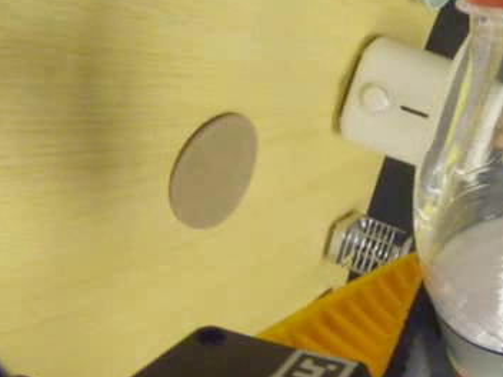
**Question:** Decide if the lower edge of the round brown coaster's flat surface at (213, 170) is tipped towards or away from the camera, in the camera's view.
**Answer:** Away

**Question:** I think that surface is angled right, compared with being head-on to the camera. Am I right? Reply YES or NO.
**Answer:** YES

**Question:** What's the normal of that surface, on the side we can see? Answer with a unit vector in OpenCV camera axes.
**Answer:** [0.78, 0.42, -0.47]

